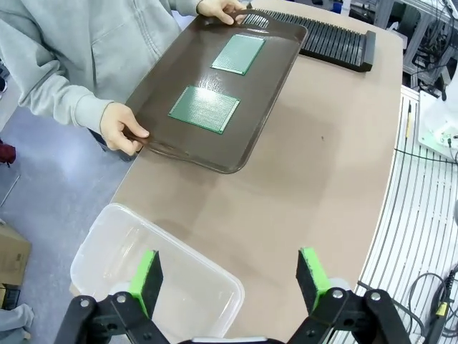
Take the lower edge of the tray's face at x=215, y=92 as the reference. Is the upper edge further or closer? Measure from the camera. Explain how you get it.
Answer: Normal (right, down, forward): (-0.20, -0.37, -0.91)
Result: Further
